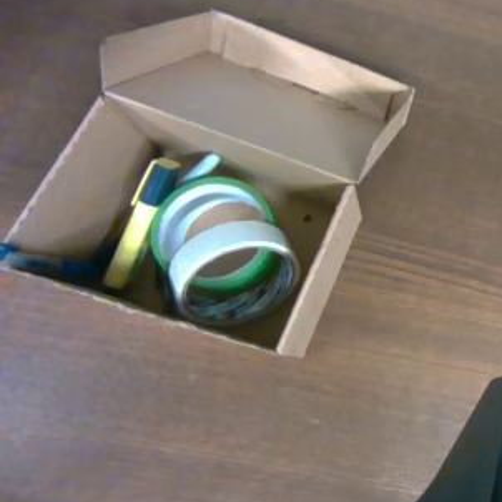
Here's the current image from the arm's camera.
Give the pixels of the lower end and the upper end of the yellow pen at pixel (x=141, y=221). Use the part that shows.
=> (x=114, y=287) and (x=166, y=157)
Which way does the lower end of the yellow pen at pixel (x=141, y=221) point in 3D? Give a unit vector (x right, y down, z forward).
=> [-0.32, 0.86, 0.38]
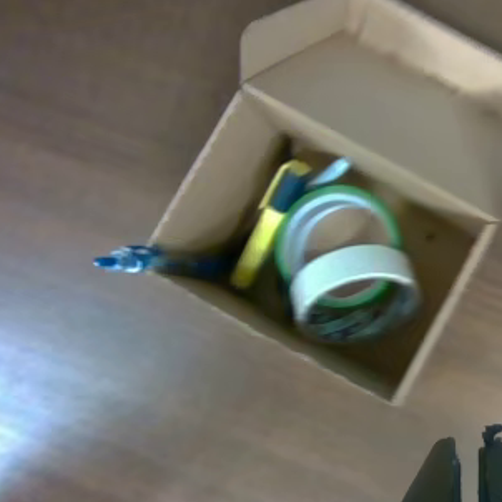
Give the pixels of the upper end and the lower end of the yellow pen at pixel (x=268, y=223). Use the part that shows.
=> (x=298, y=161) and (x=237, y=287)
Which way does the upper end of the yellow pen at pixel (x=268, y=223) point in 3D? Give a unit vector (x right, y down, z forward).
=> [0.34, -0.77, -0.53]
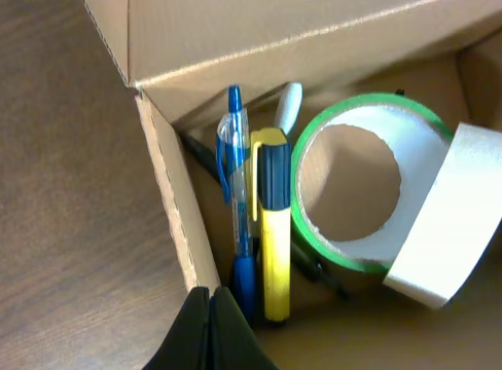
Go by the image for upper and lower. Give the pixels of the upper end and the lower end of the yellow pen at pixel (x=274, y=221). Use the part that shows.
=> (x=269, y=127) and (x=278, y=321)
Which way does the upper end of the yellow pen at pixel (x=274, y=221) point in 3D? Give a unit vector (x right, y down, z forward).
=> [-0.07, -0.89, -0.44]
